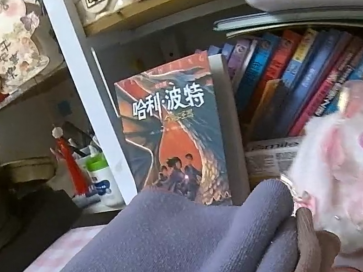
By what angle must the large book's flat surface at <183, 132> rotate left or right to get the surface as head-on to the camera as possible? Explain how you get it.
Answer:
Normal (right, down, forward): x=-0.62, y=0.13, z=-0.77
Result: turn it right by 38 degrees
